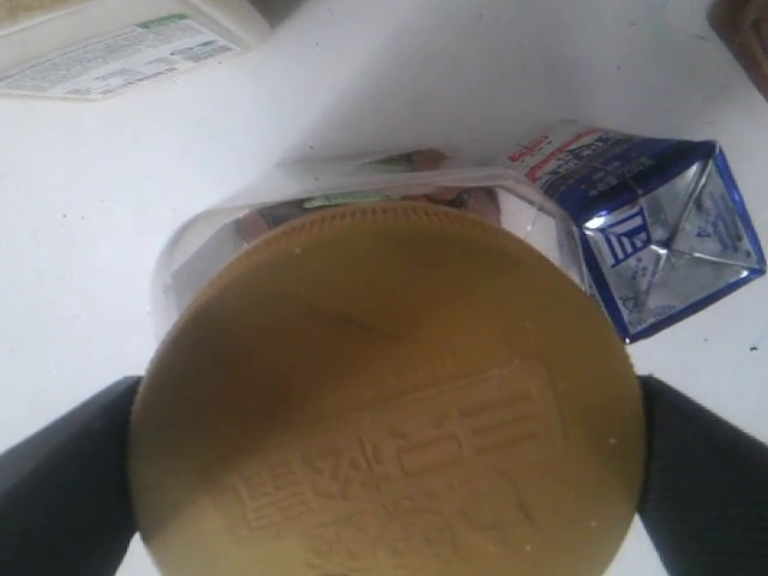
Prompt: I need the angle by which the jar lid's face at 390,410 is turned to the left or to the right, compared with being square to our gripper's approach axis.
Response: Right by 3 degrees.

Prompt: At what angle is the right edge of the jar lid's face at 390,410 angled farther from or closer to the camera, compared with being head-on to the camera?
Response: Farther by 4 degrees.

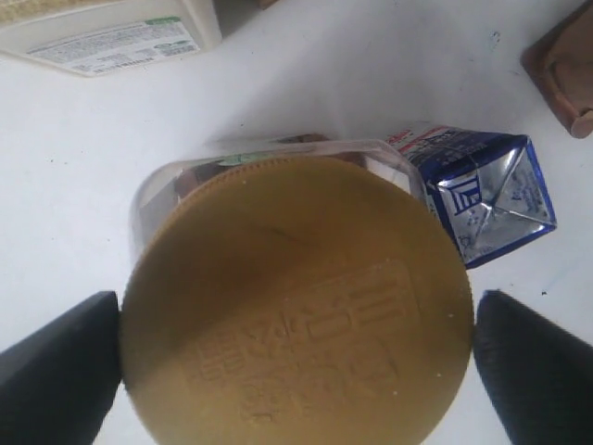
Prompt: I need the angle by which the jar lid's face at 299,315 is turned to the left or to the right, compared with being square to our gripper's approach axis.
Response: Right by 7 degrees.

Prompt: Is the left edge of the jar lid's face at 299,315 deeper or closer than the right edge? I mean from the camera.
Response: Closer.

